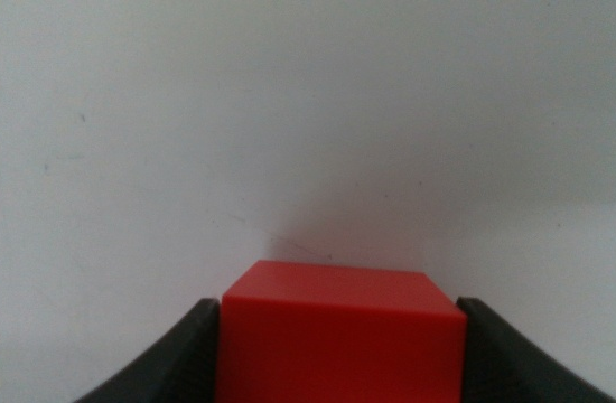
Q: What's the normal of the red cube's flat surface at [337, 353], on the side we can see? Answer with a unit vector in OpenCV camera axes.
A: (-0.04, 0.04, -1.00)
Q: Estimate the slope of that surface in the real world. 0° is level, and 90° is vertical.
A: 2°
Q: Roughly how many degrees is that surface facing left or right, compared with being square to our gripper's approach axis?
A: left by 2°
